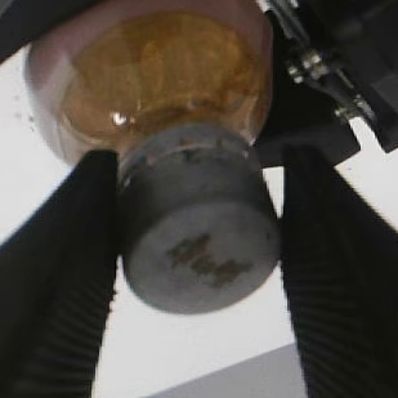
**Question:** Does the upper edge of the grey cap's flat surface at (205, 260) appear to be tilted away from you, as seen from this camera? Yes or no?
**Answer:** no

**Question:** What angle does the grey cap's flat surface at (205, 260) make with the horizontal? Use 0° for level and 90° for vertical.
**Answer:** 11 degrees

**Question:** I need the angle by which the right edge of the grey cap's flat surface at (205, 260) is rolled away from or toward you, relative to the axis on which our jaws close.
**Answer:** away by 6 degrees

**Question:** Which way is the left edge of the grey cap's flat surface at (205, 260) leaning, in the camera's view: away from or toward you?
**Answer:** toward

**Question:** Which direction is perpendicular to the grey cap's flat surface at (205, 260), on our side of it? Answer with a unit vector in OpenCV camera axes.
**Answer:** (0.11, 0.56, -0.82)

